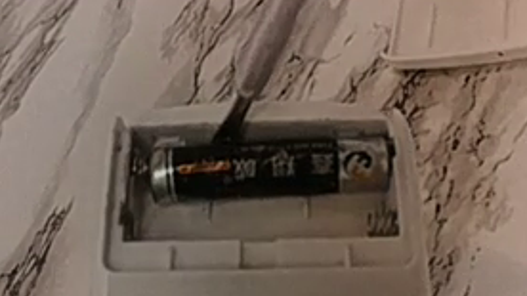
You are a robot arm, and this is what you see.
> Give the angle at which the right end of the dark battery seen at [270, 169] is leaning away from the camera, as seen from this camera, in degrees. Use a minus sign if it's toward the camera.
1
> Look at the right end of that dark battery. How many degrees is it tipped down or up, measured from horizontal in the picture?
4° up.
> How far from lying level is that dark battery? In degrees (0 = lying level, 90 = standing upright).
30°.
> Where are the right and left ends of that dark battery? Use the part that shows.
[391, 162] and [150, 178]
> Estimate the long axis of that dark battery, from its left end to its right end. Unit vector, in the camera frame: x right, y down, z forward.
x=1.00, y=-0.07, z=0.01
